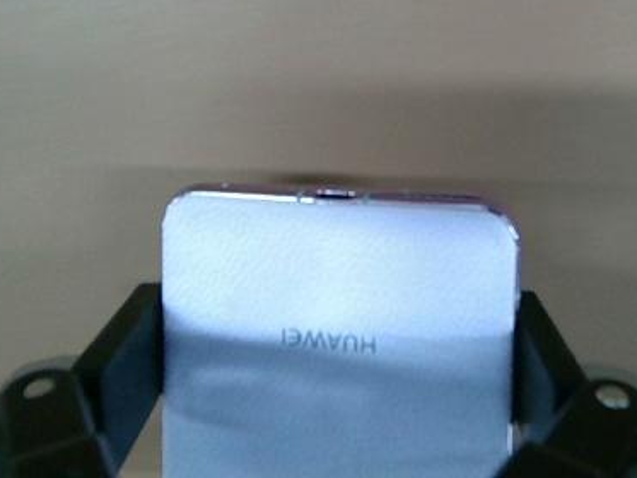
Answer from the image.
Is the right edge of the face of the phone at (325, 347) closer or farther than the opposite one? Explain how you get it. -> Normal (right, down, forward): [-0.18, 0.20, -0.96]
Result: Closer
